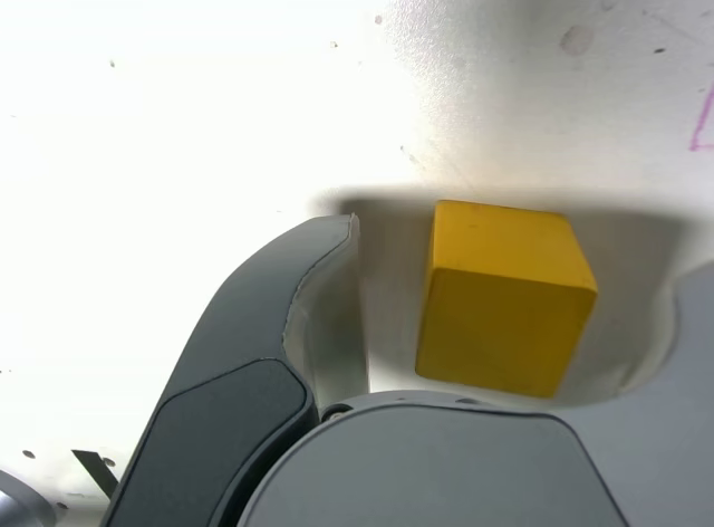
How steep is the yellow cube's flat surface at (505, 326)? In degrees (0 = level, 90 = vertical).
2°

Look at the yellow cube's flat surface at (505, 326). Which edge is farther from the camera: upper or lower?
the lower edge

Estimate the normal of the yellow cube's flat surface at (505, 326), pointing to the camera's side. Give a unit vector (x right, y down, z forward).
[-0.19, 0.51, -0.84]

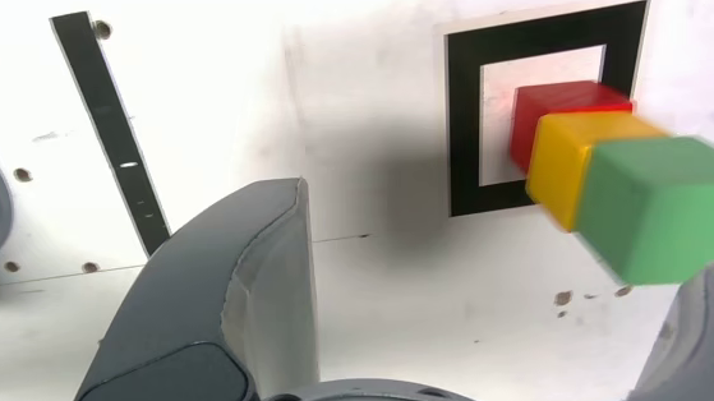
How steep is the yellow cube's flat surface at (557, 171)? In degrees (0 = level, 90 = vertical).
89°

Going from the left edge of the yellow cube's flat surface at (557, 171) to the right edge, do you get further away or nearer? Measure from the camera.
nearer

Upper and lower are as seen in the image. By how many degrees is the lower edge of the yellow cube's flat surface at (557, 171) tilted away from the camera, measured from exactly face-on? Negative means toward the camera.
3

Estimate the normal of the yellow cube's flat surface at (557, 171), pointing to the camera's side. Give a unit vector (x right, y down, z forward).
[-1.00, 0.04, -0.07]

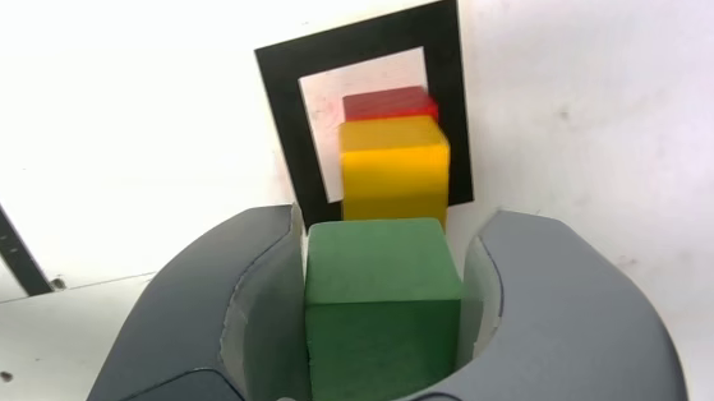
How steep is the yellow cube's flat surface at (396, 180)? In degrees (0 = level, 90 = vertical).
5°

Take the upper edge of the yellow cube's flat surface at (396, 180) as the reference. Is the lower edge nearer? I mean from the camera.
no

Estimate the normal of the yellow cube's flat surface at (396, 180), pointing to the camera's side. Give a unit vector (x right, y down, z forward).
[0.02, 0.37, -0.93]

